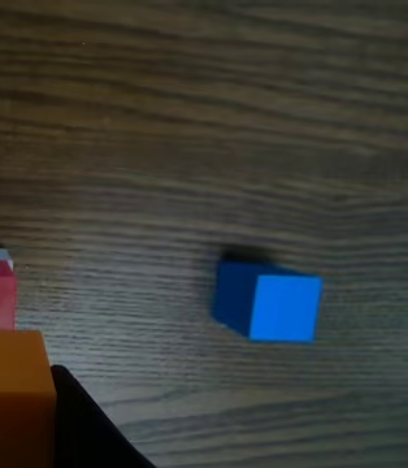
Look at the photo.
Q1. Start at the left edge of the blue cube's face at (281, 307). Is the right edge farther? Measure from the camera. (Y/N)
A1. Y

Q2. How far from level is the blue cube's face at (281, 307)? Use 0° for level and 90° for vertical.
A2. 4 degrees.

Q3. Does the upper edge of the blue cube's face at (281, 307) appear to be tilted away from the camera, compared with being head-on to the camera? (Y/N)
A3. N

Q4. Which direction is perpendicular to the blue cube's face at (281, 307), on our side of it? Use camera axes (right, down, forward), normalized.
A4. x=0.45, y=0.10, z=-0.89

